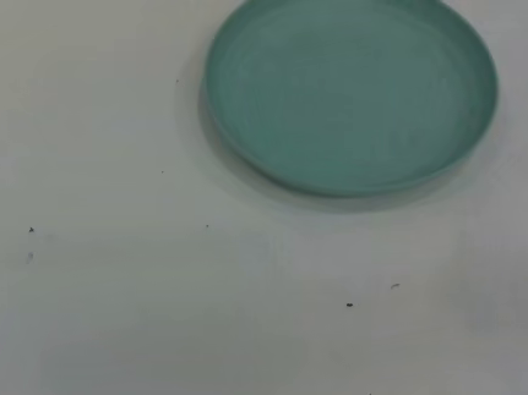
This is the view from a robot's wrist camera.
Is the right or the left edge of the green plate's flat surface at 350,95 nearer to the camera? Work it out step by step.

Normal (right, down, forward): [0.08, -0.57, -0.82]
Result: left

